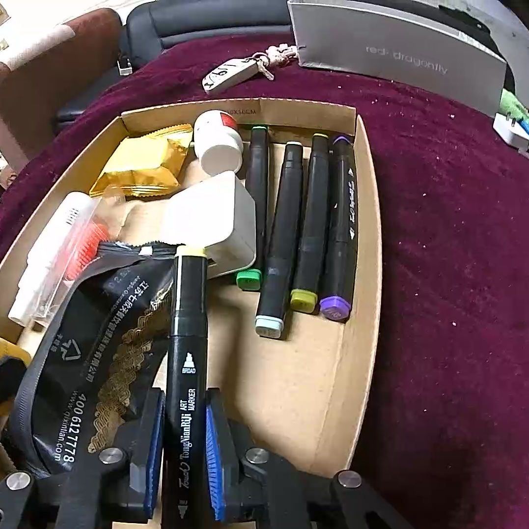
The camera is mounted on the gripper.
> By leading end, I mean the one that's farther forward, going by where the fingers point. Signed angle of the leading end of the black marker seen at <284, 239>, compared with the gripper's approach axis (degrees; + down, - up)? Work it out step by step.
Ends: upper <293, 141>; lower <267, 337>
Axis, lower to upper (right, down, forward): x=0.16, y=-0.81, z=0.56
Fingers: x=-0.27, y=-0.07, z=0.96
Result: -55
